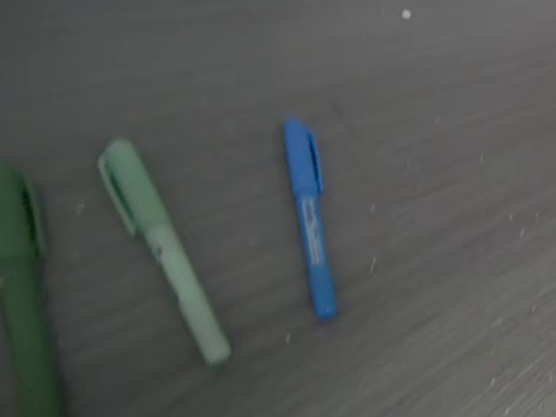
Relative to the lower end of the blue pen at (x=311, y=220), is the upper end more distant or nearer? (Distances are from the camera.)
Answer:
More distant.
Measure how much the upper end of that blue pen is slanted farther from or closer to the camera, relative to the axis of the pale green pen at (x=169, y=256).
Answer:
Farther by 3 degrees.
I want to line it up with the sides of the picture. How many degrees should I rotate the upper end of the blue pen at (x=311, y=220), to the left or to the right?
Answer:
Turn it right by 8 degrees.
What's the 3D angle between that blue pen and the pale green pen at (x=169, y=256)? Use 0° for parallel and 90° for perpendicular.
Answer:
18 degrees.
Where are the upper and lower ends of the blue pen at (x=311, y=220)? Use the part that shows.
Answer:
(x=297, y=118) and (x=324, y=320)
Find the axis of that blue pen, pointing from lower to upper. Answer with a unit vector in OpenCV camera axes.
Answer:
x=-0.08, y=-0.82, z=0.57
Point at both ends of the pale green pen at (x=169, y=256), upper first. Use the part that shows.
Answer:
(x=107, y=141) and (x=225, y=361)
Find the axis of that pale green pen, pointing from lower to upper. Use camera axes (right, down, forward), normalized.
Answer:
x=-0.38, y=-0.75, z=0.54
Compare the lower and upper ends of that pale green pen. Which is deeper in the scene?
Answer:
Upper.
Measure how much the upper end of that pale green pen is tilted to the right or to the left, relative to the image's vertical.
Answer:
Left by 28 degrees.
